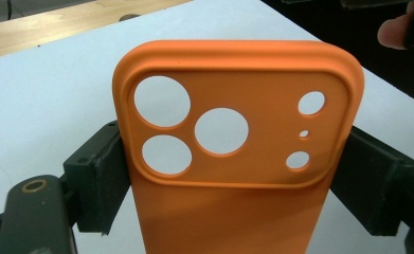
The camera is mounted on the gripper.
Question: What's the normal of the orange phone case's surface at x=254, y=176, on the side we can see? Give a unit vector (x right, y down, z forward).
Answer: (-0.01, 0.44, -0.90)

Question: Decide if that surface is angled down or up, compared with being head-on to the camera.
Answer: Down

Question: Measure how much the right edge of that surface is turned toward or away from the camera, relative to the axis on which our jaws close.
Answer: Toward the camera by 2°

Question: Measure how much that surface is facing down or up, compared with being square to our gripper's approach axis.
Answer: Down by 9°

